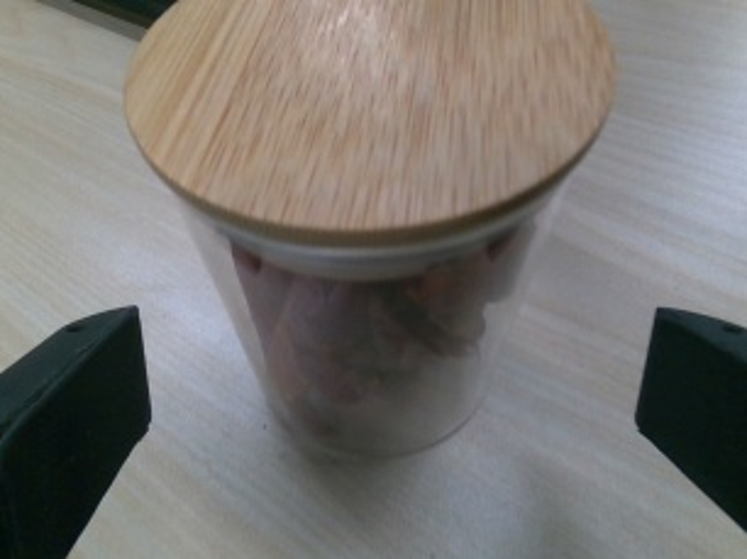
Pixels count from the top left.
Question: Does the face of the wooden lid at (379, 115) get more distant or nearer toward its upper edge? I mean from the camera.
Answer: more distant

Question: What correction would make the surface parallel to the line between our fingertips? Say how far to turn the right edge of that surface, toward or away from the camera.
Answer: turn it 5° away from the camera

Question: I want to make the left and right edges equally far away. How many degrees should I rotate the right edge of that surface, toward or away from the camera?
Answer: turn it 2° away from the camera

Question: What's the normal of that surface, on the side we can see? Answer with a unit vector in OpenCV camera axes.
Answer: [-0.02, -0.57, -0.82]

